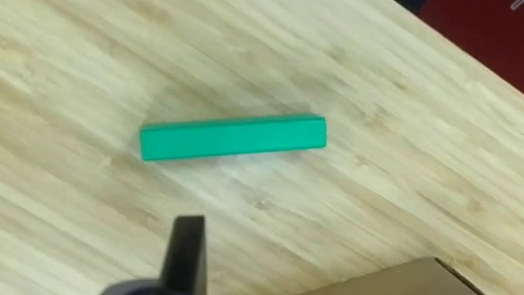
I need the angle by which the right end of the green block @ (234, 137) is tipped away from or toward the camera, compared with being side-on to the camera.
7 degrees away from the camera.
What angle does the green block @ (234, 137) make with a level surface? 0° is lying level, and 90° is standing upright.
2 degrees.
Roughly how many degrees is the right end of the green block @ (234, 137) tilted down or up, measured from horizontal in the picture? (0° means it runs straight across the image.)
5 degrees up.
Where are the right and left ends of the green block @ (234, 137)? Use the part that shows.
(326, 130) and (140, 145)
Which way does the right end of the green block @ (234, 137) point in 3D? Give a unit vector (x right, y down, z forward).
x=0.98, y=-0.08, z=0.16
